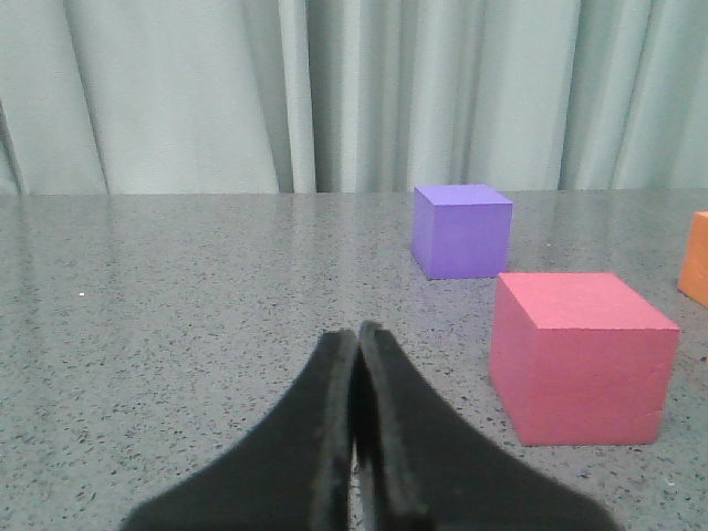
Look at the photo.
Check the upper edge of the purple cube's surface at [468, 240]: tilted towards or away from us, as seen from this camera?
Towards

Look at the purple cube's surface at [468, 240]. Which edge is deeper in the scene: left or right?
Right

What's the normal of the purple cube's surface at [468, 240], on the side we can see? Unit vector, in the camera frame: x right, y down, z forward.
[0.12, 0.38, -0.92]

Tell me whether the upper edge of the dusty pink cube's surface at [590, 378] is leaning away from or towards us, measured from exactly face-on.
Towards

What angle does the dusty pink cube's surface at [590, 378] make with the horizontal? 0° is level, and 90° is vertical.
90°

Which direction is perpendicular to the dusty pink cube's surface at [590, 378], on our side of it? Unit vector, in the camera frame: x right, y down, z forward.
[0.00, 0.38, -0.93]

